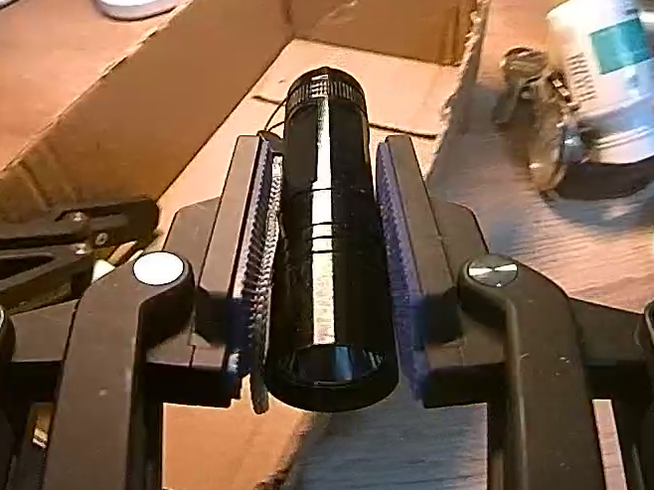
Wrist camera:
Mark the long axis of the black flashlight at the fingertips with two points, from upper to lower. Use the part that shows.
324,68 and 332,411
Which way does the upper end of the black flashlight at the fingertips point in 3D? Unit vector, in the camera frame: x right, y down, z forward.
(-0.02, -0.82, 0.57)
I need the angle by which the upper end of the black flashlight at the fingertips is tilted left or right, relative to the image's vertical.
1° left
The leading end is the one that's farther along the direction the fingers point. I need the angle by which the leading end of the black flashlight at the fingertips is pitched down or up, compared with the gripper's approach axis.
17° up
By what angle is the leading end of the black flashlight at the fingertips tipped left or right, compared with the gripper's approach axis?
1° left
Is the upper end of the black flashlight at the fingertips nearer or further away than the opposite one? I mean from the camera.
further away
